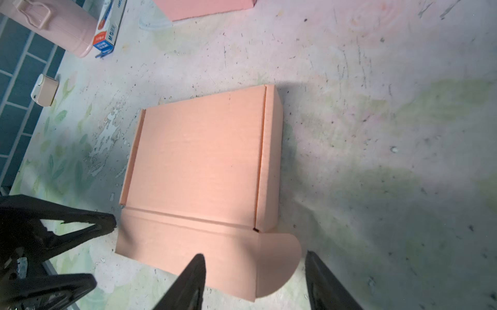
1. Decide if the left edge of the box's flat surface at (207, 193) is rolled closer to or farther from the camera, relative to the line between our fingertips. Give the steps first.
Normal (right, down, forward): [-0.42, -0.24, -0.87]
Line between the fingertips: [1.00, 0.00, -0.01]
Result: farther from the camera
